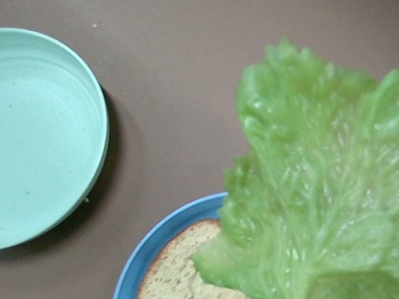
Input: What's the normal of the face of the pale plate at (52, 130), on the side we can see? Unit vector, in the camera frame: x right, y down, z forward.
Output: x=-0.29, y=-0.30, z=-0.91
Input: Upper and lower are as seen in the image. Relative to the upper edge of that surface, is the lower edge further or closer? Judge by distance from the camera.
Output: Closer
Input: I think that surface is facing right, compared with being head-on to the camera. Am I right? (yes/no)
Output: No
